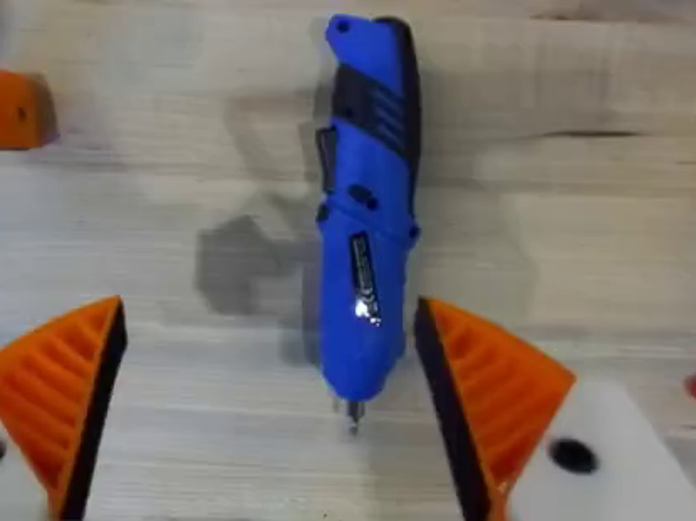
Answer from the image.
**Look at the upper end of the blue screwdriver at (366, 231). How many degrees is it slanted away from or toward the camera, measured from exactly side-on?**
Toward the camera by 5°.

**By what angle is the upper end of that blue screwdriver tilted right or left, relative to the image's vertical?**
Right by 3°.

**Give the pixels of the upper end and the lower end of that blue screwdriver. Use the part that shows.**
(376, 14) and (356, 433)

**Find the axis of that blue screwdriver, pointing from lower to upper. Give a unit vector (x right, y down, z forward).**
x=0.04, y=-0.99, z=-0.13

